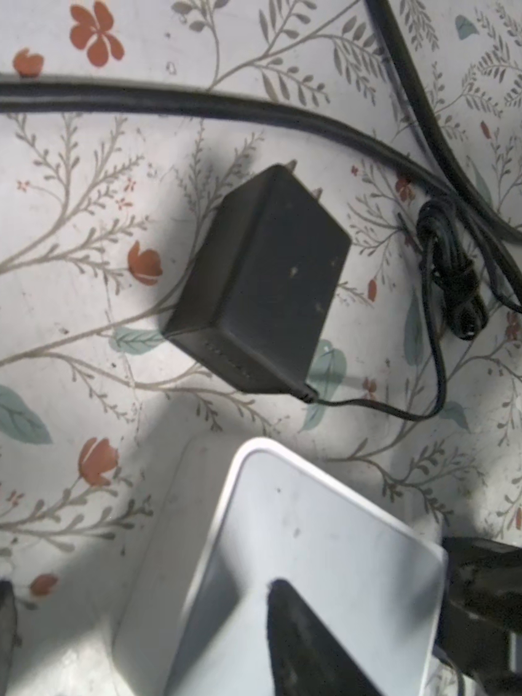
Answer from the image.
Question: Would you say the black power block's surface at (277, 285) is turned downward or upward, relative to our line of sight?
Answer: upward

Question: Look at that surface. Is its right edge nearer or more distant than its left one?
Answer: more distant

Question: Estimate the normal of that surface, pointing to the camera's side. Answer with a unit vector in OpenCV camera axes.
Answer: x=0.67, y=-0.09, z=-0.73

